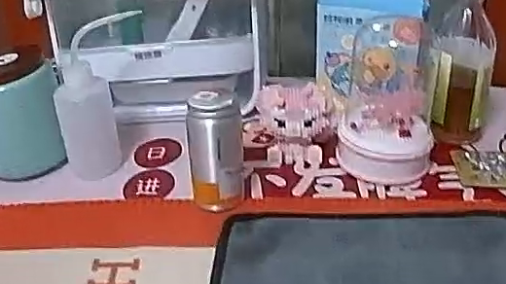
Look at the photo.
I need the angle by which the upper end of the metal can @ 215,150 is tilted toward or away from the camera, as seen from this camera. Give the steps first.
Ends: upper 213,90; lower 217,210
Axis, lower to upper (right, down, forward): (-0.01, -0.91, -0.42)
Result: 26 degrees toward the camera

